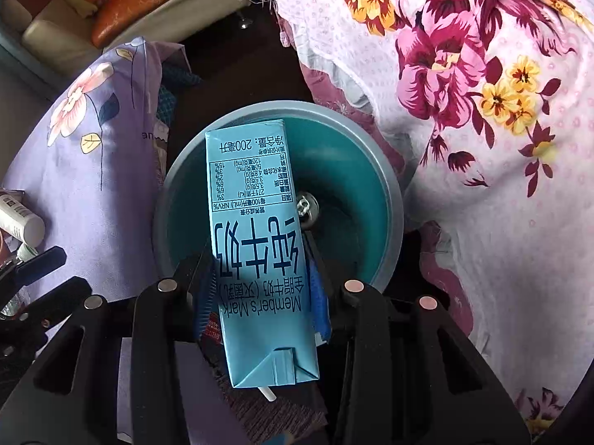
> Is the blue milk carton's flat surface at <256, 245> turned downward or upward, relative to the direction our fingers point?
up
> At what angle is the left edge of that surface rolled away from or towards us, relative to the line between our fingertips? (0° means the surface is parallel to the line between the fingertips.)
away by 2°
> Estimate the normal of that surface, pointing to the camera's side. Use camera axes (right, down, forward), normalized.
x=0.10, y=-0.12, z=-0.99
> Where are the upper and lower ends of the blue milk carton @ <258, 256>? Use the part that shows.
<239, 124> and <279, 386>
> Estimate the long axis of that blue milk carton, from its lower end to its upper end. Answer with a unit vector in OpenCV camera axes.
x=-0.18, y=-0.98, z=0.09
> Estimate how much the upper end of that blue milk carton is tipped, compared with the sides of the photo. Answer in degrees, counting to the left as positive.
9
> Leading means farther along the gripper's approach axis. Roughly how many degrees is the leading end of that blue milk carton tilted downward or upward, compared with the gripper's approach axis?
up by 58°
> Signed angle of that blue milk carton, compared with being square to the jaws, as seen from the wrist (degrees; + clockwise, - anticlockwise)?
-10
